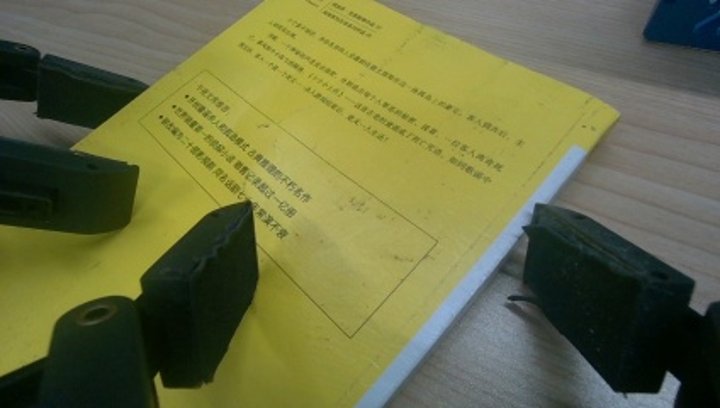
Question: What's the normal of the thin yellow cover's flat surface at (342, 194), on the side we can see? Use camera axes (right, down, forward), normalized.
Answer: (-0.14, -0.48, -0.87)

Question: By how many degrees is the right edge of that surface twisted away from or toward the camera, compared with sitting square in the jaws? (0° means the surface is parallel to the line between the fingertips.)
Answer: 9° toward

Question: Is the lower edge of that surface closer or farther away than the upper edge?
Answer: closer

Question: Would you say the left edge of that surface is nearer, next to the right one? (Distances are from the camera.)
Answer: no

